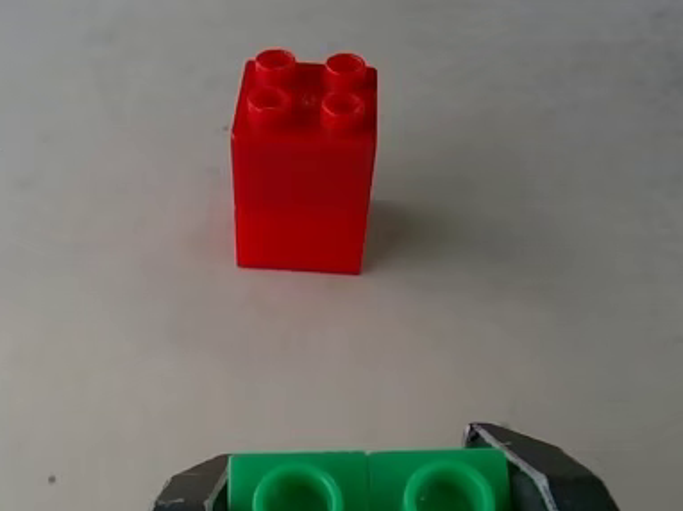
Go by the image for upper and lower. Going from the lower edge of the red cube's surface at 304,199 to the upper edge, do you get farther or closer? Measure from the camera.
Closer
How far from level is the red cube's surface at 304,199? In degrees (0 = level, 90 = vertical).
82°
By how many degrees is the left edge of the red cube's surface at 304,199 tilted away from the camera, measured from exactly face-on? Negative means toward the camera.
7
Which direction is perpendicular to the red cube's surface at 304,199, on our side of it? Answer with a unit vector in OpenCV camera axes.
(-0.06, 0.58, -0.81)
